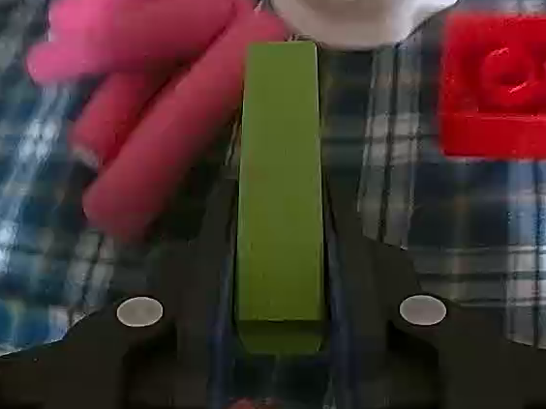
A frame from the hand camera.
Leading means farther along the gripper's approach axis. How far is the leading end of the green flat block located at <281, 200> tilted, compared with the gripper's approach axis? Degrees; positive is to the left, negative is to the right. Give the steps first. Ends: upper <280, 41>; lower <283, 358>
Axis, lower to upper (right, down, forward): (0.00, -0.92, 0.40)
Fingers: (0.02, -0.51, 0.86)
Result: 1
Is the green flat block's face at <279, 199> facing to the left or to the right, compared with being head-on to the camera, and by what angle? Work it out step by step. Normal (right, down, forward): (-0.12, -0.40, -0.91)
Result: Left by 7°.
